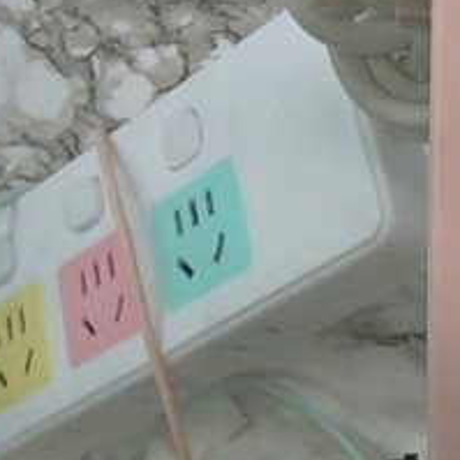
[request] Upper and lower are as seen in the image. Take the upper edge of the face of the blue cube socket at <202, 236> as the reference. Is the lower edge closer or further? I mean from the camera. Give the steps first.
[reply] Normal (right, down, forward): [-0.72, -0.17, -0.67]
Result: Closer.
